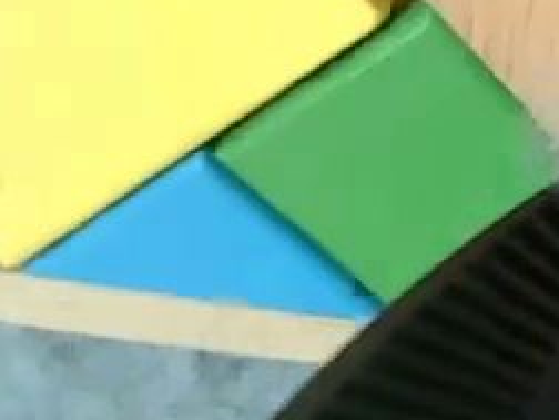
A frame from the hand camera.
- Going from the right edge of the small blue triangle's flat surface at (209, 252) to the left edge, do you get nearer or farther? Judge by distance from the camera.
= Farther
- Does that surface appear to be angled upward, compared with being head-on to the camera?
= Nope
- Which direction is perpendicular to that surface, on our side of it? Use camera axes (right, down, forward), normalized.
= (-0.32, 0.68, -0.66)
